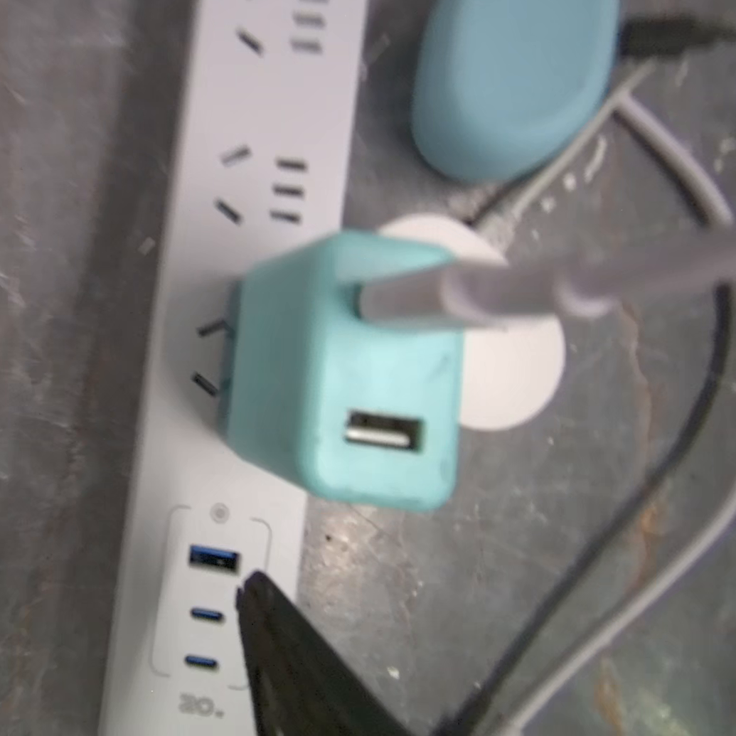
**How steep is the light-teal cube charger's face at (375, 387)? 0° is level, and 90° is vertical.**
1°

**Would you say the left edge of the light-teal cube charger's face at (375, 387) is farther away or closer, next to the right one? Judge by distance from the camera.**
Closer

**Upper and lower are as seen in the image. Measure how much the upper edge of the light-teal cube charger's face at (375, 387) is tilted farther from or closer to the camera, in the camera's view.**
Closer by 6°

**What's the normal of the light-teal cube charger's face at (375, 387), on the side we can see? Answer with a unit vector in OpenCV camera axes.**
[0.46, 0.07, -0.89]

